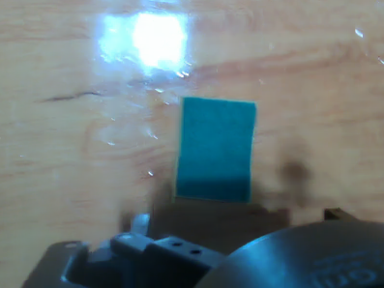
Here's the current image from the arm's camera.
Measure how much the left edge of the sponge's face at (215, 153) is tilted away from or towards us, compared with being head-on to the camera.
8 degrees towards.
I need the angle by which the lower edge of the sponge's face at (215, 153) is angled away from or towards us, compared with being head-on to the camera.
6 degrees away.
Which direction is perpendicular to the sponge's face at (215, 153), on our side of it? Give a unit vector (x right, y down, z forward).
x=0.09, y=0.09, z=-0.99
